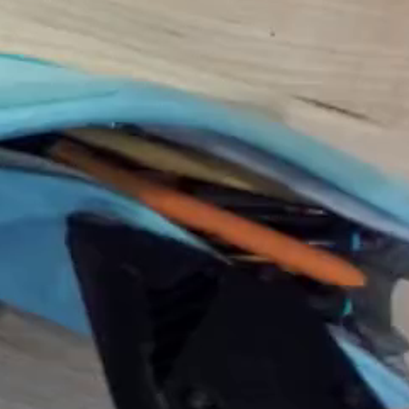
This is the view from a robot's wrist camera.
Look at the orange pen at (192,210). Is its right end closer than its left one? No.
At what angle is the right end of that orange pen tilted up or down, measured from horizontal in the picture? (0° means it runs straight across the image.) Down by 24°.
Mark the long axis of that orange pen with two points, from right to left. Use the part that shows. (363,286) and (50,147)
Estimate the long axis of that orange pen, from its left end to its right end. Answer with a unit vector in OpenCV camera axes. (0.86, 0.41, 0.31)
